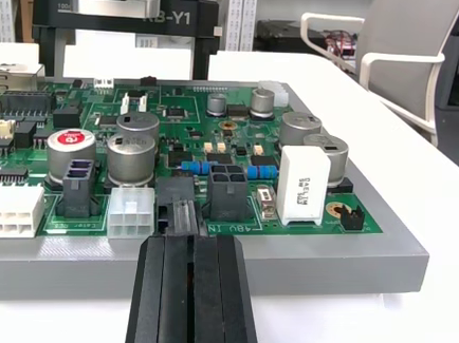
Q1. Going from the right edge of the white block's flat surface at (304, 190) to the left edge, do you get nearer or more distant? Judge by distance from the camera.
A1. Nearer.

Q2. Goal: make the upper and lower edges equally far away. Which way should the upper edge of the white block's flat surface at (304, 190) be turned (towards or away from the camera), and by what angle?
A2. Turn it away from the camera by 28°.

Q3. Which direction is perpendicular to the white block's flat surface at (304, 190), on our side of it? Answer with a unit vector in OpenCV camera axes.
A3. [0.08, 0.43, -0.90]

